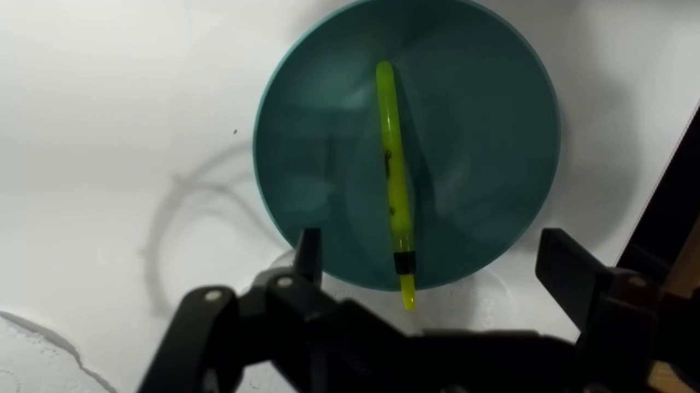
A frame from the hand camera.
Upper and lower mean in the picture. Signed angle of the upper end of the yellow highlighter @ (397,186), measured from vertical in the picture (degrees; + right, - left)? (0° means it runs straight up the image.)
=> -6
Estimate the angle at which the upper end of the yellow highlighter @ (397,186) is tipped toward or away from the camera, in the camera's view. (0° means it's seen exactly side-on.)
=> 5° toward
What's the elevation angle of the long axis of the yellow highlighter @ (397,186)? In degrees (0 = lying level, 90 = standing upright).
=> 15°
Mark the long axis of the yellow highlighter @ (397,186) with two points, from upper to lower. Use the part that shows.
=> (384,61) and (410,309)
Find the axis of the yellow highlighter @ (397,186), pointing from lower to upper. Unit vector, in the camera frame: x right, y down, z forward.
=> (-0.12, -0.99, -0.09)
